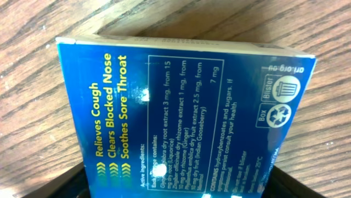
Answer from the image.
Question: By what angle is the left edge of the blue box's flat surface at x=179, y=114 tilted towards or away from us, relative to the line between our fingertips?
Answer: 0 degrees

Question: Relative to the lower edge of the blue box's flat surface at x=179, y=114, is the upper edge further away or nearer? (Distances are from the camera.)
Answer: Nearer

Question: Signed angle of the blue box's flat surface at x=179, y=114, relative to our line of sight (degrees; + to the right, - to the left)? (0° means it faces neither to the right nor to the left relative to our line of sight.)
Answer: 1

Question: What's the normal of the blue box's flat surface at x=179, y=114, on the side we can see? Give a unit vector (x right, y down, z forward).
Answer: [-0.01, 0.33, -0.95]

